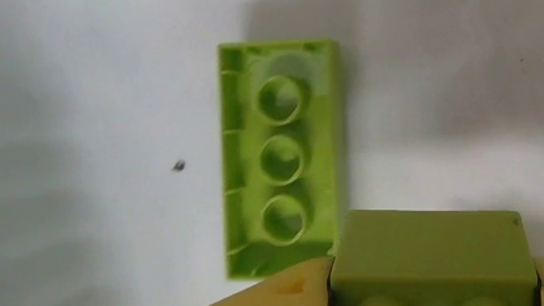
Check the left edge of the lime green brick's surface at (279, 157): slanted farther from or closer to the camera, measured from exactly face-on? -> farther
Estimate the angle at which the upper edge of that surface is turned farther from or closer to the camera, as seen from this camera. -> closer by 7 degrees
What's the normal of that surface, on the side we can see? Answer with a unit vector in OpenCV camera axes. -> [-0.52, 0.10, -0.85]
